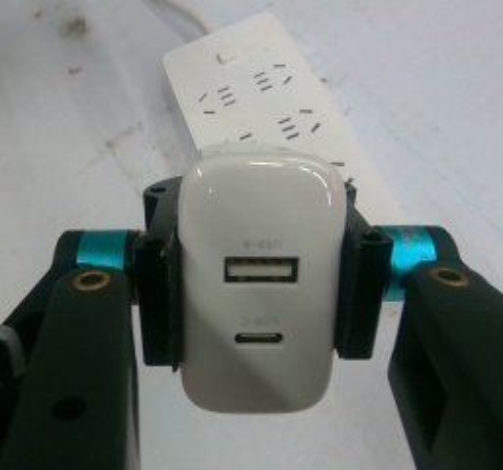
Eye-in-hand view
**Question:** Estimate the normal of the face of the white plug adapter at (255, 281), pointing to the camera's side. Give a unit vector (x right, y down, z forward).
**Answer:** [0.06, 0.25, -0.97]

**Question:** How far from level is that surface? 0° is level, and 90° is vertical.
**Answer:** 40°.

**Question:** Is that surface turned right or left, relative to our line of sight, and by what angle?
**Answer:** 4° right.

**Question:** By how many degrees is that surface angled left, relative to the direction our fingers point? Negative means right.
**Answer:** 2

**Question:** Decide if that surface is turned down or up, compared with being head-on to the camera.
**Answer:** Down.

